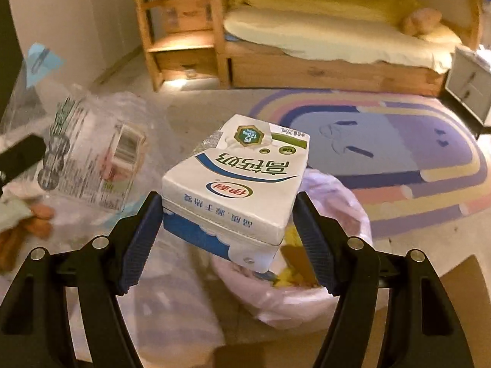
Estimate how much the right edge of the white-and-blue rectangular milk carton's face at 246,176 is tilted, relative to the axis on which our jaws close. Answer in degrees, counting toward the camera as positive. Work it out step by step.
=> Normal (right, down, forward): [0.15, -0.80, -0.58]
Line between the fingertips: [1.00, -0.01, 0.08]
Result: -6
